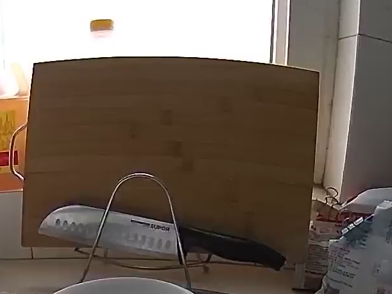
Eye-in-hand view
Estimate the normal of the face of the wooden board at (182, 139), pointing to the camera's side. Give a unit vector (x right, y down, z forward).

x=-0.04, y=-0.18, z=-0.98

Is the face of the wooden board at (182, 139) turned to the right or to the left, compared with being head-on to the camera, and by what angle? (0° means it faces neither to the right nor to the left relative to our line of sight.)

4 degrees to the left

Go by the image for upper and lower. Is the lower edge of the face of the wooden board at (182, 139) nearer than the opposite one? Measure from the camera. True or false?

true

